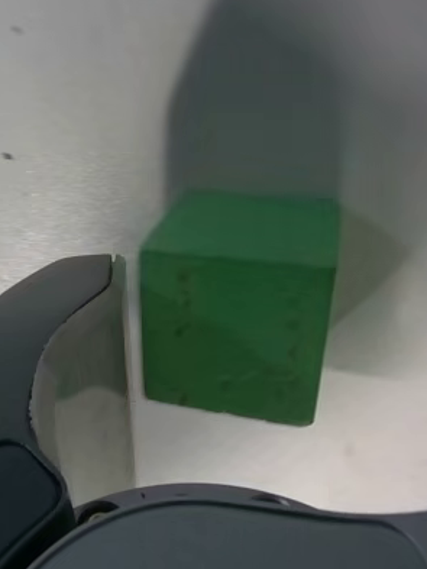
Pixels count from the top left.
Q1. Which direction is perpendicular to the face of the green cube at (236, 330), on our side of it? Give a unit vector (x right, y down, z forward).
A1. (-0.20, 0.31, -0.93)

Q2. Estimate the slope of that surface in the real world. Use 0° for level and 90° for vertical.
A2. 9 degrees

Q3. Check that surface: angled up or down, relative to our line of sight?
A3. down

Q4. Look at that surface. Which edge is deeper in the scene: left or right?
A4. left

